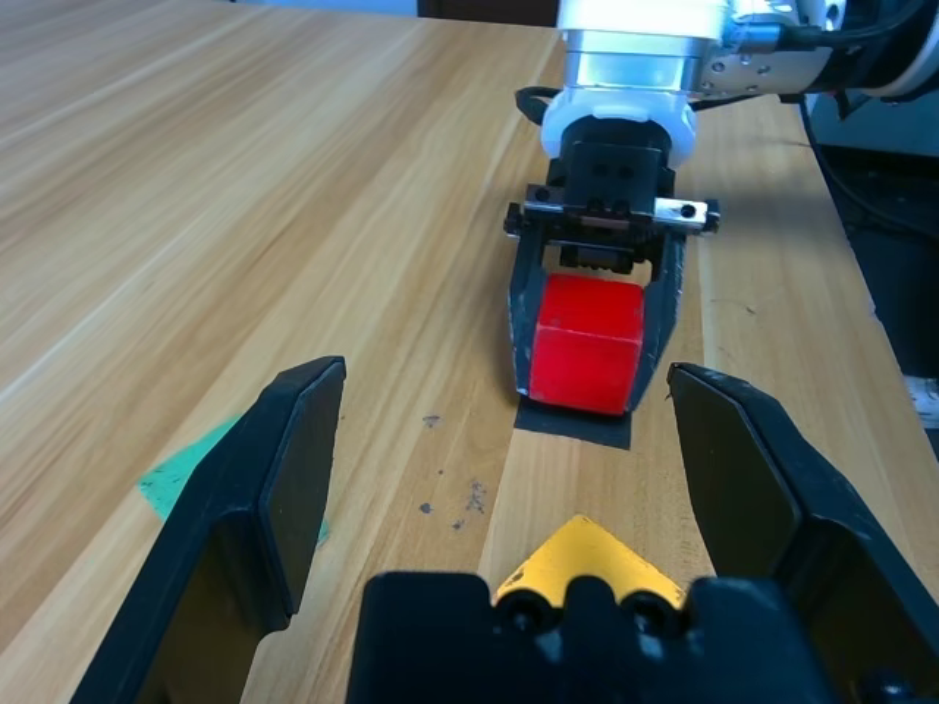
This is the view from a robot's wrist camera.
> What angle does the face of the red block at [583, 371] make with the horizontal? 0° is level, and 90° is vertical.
80 deg
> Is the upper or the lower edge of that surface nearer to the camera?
The upper edge
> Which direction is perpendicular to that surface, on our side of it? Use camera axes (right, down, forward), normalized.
(-0.27, 0.52, -0.81)
